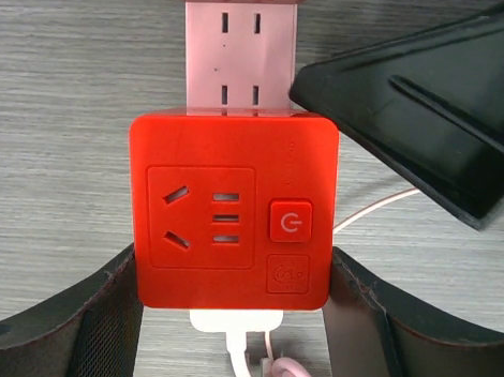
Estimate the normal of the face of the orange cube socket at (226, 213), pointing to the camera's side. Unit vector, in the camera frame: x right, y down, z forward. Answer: x=0.01, y=0.26, z=-0.97
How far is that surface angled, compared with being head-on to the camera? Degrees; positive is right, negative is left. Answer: -3
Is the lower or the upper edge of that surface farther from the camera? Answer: the lower edge
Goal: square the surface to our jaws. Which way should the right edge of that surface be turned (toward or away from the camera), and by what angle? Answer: turn it away from the camera by 1 degree
